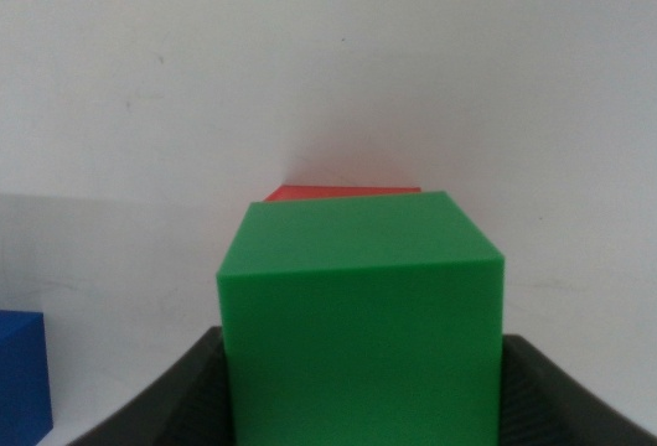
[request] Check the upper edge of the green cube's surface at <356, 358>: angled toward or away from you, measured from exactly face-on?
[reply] toward
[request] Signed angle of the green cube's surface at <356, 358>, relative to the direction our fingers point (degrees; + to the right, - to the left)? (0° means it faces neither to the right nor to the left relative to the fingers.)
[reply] 2
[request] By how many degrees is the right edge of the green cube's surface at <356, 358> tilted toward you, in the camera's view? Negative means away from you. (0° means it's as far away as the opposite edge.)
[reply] -5
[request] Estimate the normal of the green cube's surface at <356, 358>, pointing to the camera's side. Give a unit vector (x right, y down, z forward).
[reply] x=0.03, y=0.23, z=-0.97
